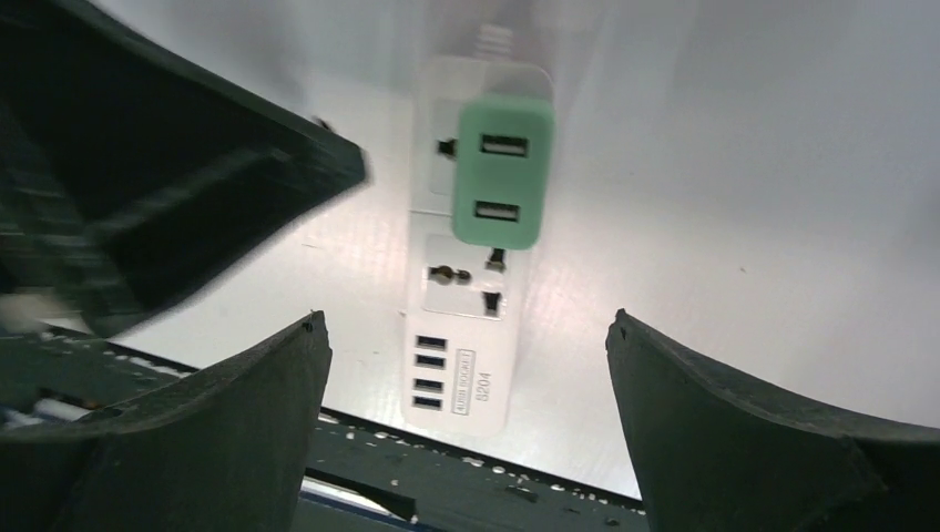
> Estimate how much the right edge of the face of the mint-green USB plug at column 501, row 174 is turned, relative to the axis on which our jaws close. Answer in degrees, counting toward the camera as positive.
6
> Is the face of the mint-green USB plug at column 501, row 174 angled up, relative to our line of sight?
No.
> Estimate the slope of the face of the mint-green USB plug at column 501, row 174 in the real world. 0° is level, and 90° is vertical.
2 degrees.
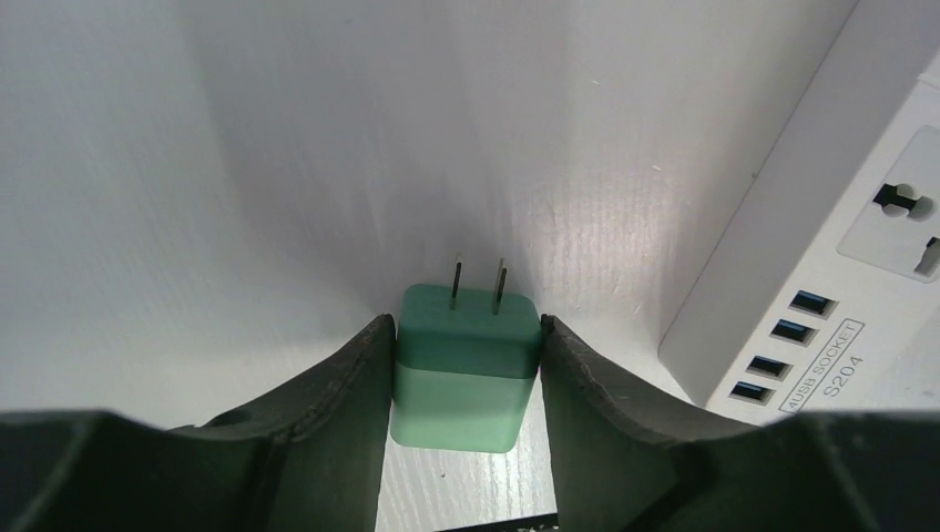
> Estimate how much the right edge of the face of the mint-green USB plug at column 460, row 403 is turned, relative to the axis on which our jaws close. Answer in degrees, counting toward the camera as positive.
-3
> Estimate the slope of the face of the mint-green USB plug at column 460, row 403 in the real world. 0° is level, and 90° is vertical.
4 degrees.
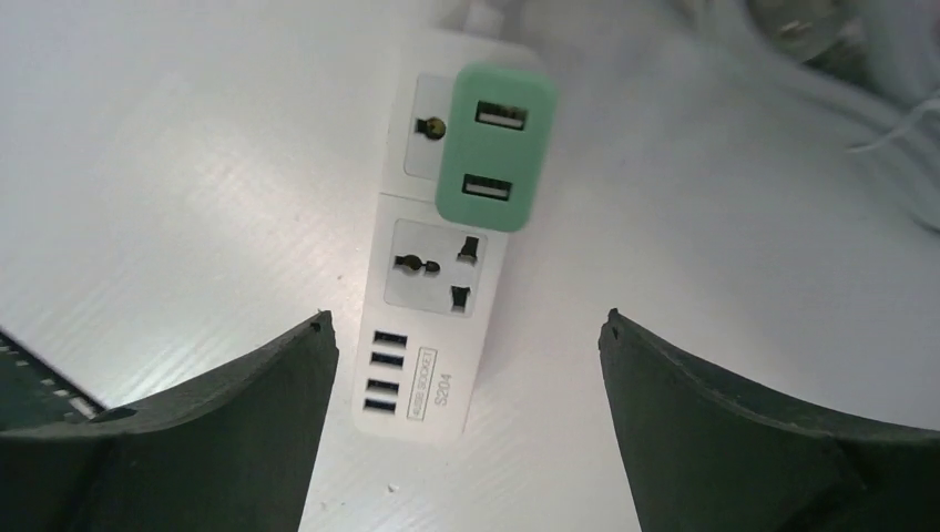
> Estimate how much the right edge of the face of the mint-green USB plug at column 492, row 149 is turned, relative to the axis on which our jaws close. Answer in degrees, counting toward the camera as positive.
1
